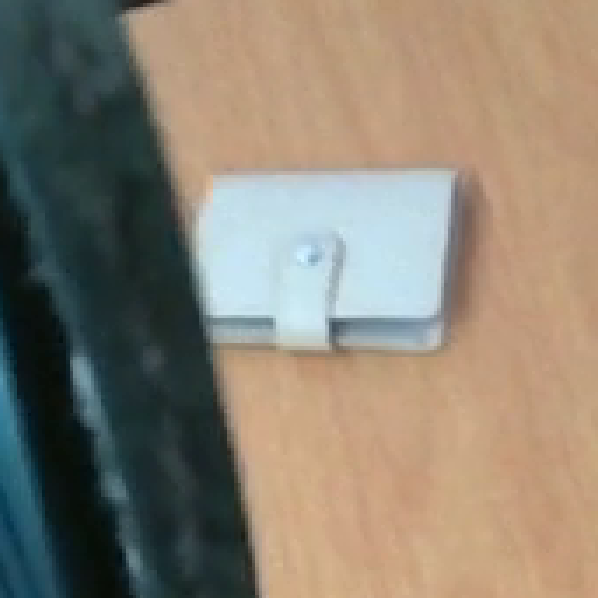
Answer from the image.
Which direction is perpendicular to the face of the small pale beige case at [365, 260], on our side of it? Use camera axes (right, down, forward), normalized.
[-0.25, -0.54, -0.81]
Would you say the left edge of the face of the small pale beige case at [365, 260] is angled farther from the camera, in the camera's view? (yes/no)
yes
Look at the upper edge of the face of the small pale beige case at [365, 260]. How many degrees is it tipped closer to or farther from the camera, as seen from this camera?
35 degrees farther
